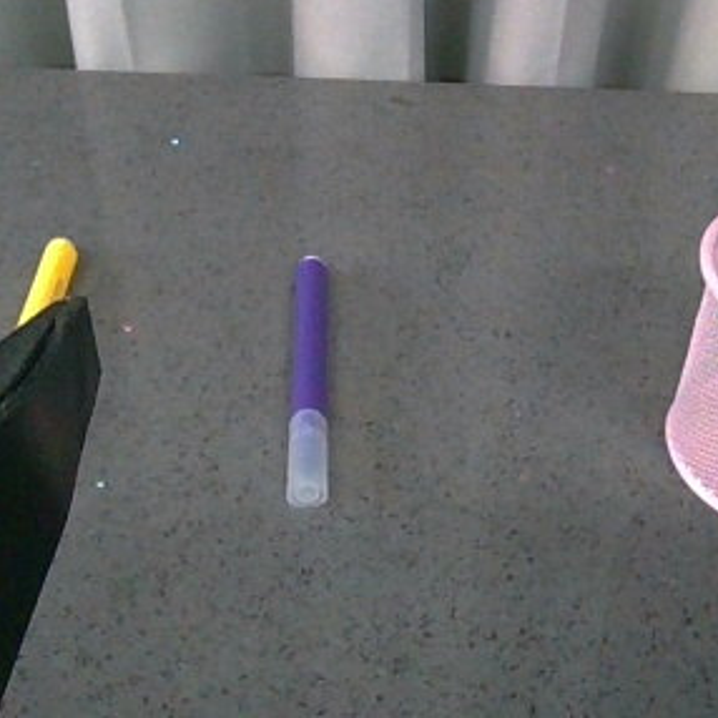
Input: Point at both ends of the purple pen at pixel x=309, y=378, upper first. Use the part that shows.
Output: x=311, y=257 and x=307, y=505
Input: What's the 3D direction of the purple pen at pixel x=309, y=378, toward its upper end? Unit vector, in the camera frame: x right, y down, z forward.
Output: x=-0.03, y=-0.70, z=0.72
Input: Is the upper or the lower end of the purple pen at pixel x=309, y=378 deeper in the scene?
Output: the upper end
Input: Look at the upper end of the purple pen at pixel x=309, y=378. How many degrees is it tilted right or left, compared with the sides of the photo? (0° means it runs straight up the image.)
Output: 1° right
